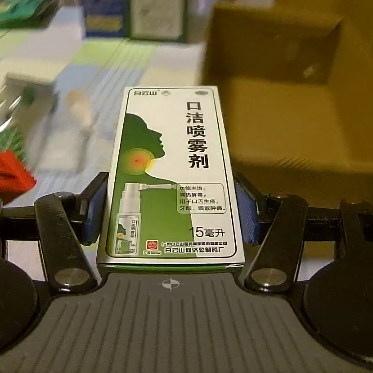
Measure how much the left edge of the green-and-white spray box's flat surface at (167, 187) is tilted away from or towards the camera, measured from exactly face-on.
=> 1 degree towards
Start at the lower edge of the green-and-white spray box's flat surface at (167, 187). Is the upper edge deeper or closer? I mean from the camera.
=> deeper
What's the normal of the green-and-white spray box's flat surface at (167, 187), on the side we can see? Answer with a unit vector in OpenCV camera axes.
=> [0.05, -0.62, -0.79]
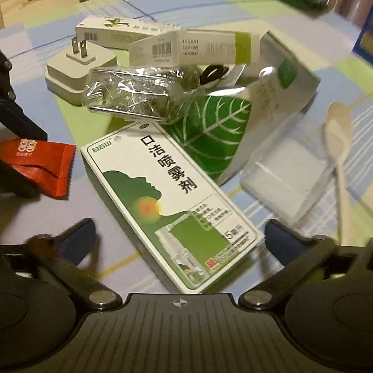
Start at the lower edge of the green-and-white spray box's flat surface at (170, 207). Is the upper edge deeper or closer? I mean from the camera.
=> deeper
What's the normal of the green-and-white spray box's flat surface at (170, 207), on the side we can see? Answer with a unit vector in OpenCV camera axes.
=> [0.10, -0.51, -0.85]
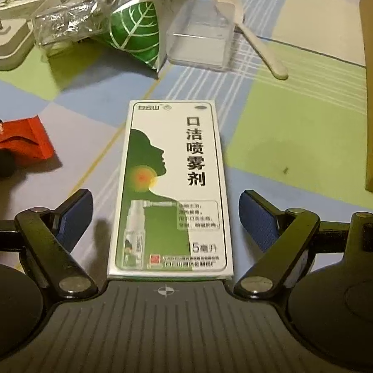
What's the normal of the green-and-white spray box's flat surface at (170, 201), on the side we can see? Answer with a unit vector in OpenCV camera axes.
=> [0.02, -0.54, -0.84]
